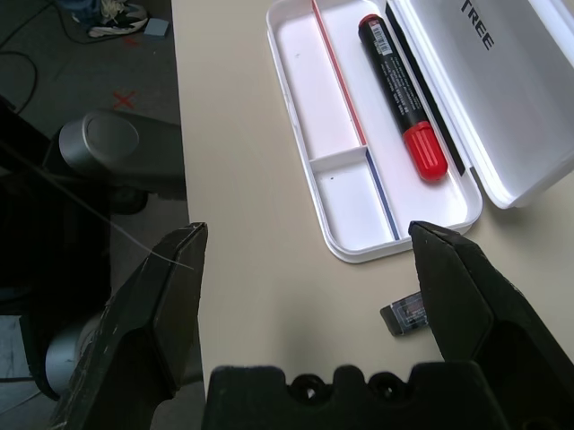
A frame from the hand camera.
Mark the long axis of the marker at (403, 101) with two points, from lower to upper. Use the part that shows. (438, 180) and (366, 16)
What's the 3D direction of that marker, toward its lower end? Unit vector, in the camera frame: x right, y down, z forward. x=0.24, y=0.91, z=-0.32
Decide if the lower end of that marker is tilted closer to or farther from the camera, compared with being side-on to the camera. closer to the camera
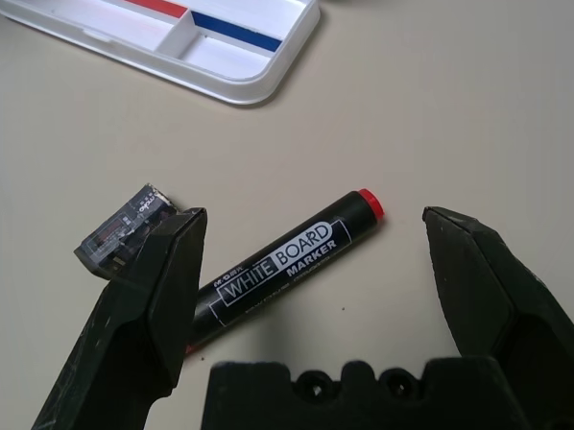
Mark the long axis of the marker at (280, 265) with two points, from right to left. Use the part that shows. (377, 199) and (177, 335)
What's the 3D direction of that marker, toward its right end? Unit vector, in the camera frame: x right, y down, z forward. x=0.83, y=-0.54, z=0.15
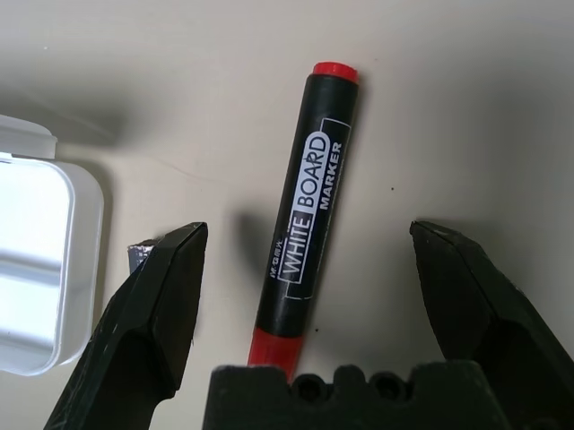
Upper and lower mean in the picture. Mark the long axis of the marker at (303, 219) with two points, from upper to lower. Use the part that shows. (337, 63) and (269, 374)
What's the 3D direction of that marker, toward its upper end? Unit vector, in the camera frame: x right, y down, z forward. x=0.21, y=-0.97, z=-0.08
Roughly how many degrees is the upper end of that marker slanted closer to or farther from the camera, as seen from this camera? 6 deg closer to the camera
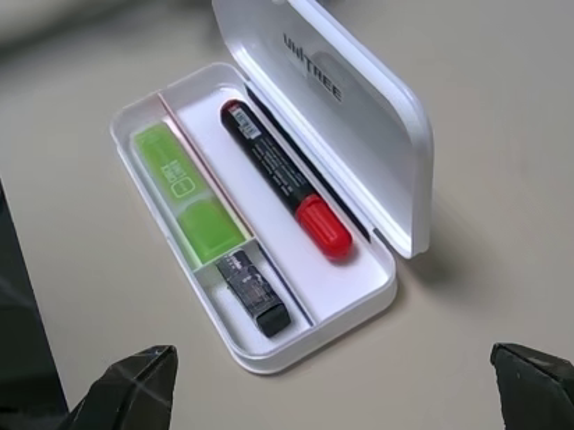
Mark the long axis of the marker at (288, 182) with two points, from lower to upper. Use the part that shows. (347, 256) and (226, 103)
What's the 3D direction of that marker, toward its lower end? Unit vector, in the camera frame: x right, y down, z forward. x=0.49, y=0.64, z=-0.59
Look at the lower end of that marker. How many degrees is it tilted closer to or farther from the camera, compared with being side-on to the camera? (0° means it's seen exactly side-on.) 40 deg closer to the camera
